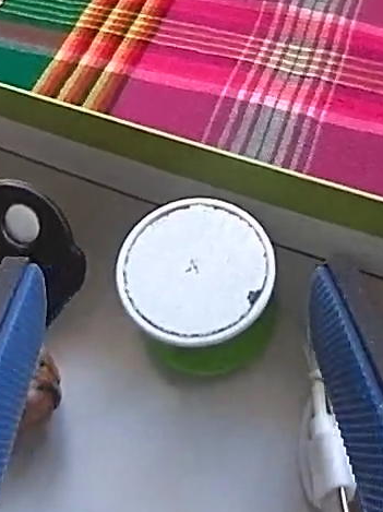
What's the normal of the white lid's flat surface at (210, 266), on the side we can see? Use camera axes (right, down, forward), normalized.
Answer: (-0.13, -0.40, -0.91)
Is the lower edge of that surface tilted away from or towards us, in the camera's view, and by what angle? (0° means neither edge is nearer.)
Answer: 23 deg towards
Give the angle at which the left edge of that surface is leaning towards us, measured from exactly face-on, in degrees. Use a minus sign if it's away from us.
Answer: -7
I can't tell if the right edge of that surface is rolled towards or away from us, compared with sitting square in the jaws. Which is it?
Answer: Towards
